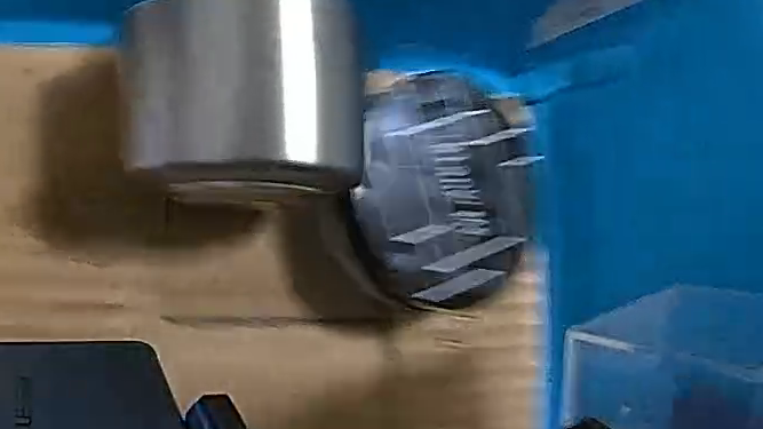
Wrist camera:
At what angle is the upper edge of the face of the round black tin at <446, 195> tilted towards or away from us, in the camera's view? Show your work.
Normal (right, down, forward): x=0.50, y=-0.07, z=-0.87
Result: 6 degrees away from us
